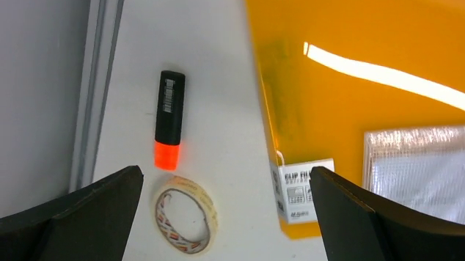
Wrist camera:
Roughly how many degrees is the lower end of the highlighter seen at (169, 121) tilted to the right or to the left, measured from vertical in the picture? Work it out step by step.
Ends: lower (165, 170); upper (173, 71)
Result: To the left by 5 deg
